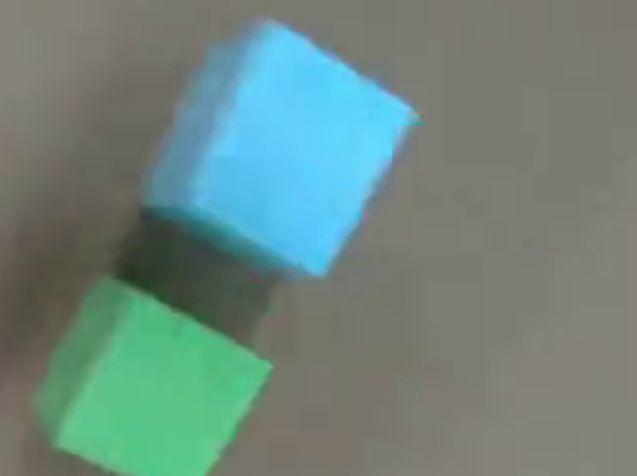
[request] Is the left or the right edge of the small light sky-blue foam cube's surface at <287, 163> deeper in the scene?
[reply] The right edge
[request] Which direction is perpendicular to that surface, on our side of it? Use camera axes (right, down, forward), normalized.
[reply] (0.46, 0.06, -0.88)
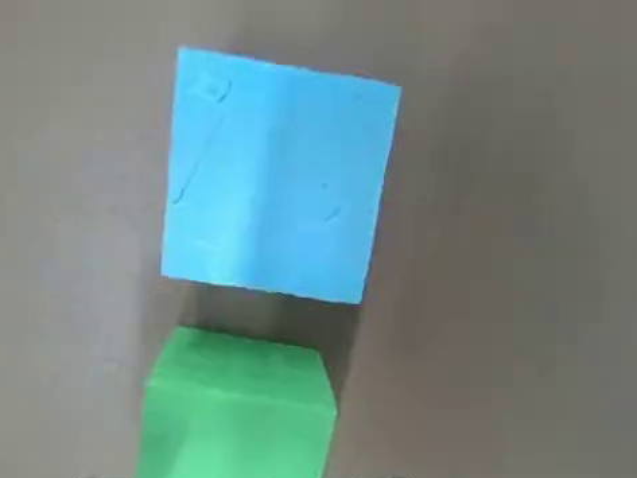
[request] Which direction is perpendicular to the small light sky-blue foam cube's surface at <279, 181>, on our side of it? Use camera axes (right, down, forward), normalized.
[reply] (0.12, 0.09, -0.99)
